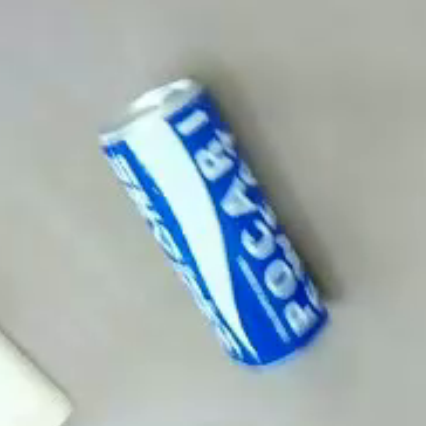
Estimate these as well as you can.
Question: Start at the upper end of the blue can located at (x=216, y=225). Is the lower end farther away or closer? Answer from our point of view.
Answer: Farther away

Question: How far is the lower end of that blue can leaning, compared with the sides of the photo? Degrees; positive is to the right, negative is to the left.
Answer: 31

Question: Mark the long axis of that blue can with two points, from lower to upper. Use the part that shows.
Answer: (x=292, y=354) and (x=140, y=97)

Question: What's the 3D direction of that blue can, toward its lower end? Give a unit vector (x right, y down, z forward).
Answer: [0.48, 0.81, 0.32]

